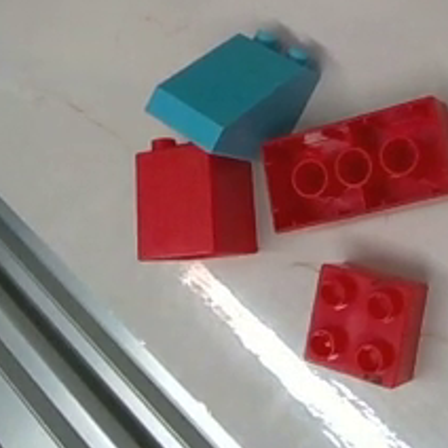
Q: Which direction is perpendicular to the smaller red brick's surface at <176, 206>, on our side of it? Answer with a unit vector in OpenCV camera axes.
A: (-0.50, 0.01, -0.87)
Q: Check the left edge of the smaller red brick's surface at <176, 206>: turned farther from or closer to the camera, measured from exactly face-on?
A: farther
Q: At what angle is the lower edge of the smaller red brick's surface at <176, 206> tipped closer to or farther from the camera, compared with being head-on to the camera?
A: 1° closer
